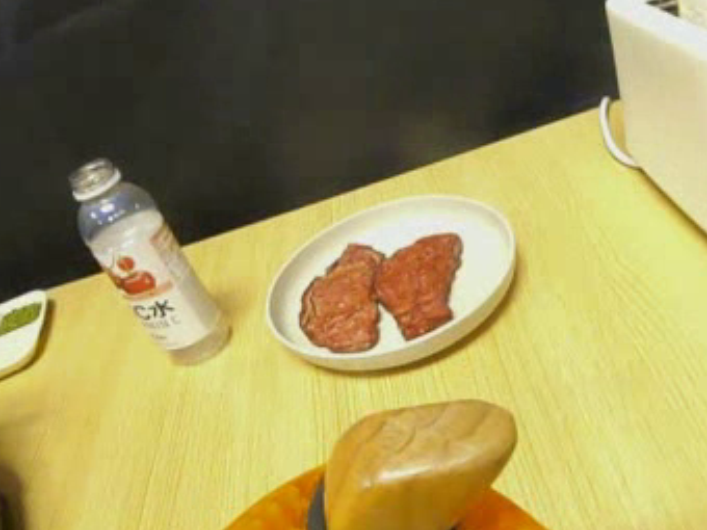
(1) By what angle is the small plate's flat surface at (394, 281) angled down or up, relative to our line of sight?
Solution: 51° up
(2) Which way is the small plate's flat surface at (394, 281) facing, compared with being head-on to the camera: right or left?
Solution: left
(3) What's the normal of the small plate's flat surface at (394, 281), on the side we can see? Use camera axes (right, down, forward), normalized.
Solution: (-0.37, -0.75, -0.56)
